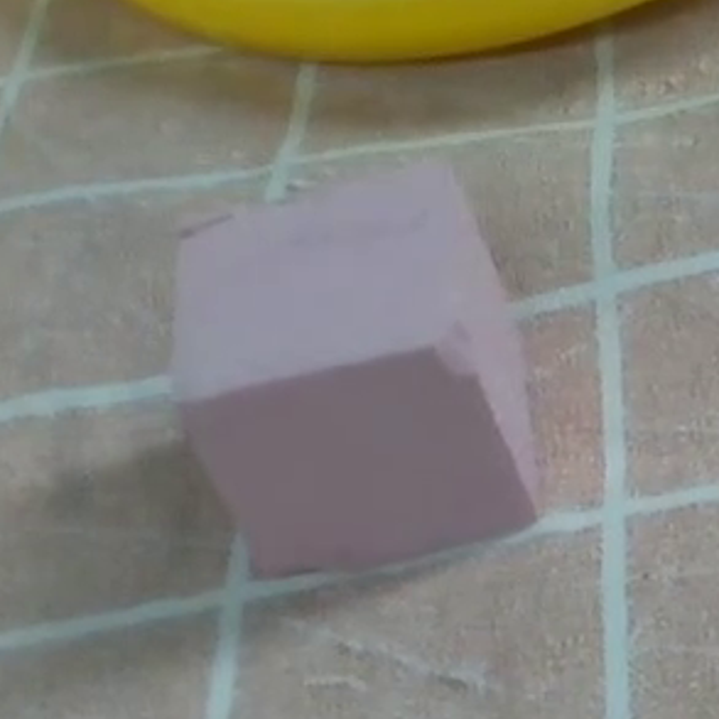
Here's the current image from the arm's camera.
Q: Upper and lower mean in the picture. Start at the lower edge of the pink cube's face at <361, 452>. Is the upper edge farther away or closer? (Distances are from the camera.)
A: Closer.
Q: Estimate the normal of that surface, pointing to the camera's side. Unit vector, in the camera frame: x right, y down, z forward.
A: (-0.01, 0.71, -0.71)
